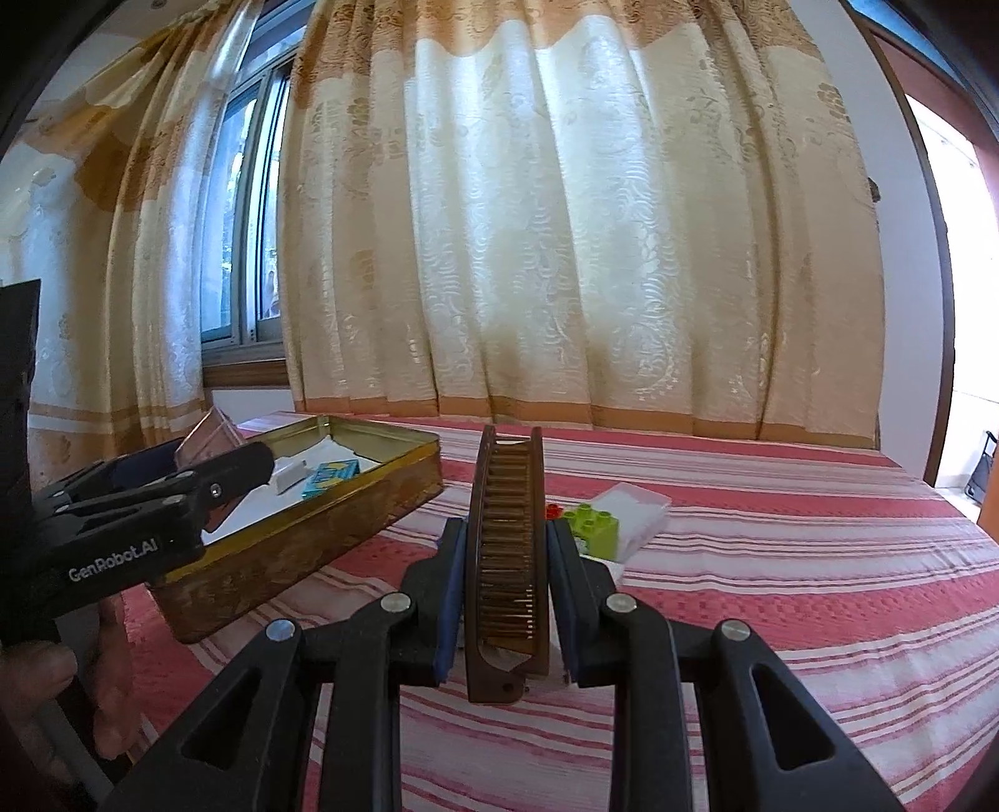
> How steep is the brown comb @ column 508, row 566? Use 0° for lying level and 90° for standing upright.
27°
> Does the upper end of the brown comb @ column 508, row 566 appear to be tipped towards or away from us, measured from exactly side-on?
away
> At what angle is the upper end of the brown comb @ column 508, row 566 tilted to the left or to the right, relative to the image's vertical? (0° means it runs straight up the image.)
right by 2°
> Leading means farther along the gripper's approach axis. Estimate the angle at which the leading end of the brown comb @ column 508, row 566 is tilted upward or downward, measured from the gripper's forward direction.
up by 29°
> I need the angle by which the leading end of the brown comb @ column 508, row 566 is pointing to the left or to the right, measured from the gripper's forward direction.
right by 2°
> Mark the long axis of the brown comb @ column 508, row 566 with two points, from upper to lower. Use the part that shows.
column 512, row 427 and column 503, row 704
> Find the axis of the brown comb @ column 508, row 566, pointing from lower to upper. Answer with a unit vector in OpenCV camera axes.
x=0.04, y=-0.64, z=0.77
